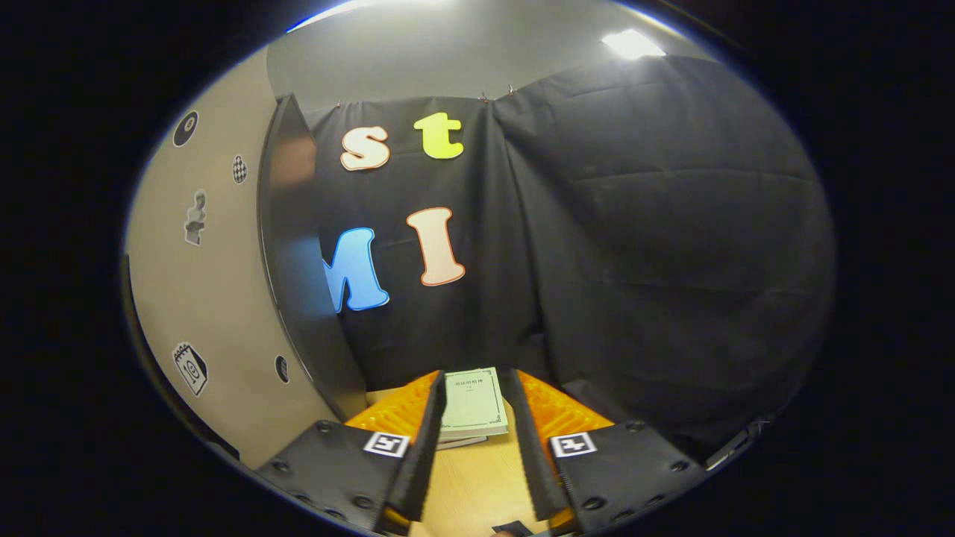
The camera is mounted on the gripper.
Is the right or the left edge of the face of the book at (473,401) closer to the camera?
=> Right.
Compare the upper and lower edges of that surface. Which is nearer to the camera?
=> Lower.
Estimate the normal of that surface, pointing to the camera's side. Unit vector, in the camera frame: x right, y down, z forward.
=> [-0.20, -0.92, -0.34]
